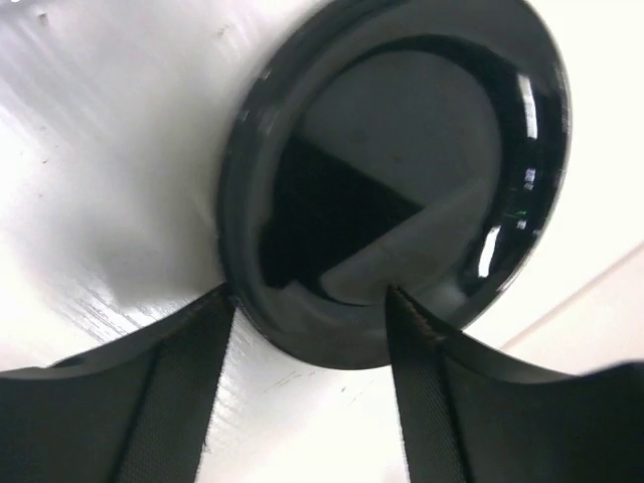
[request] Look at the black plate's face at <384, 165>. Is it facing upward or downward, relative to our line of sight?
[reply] Downward.
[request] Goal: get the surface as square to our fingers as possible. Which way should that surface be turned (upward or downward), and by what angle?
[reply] Turn it 23° downward.
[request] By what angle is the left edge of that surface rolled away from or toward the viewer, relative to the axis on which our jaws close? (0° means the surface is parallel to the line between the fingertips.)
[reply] 24° toward the viewer.
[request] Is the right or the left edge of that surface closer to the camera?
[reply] The left edge.
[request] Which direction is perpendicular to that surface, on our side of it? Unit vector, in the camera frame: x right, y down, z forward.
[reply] (0.39, 0.41, -0.82)
